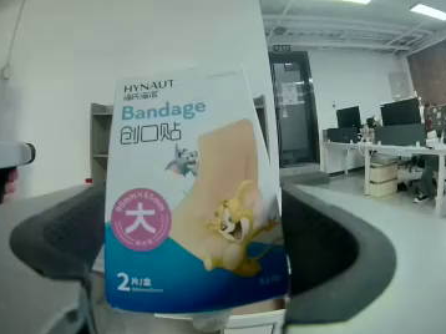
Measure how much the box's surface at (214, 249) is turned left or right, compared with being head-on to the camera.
Right by 4 degrees.
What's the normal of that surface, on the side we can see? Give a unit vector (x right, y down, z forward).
x=0.11, y=-0.10, z=-0.99
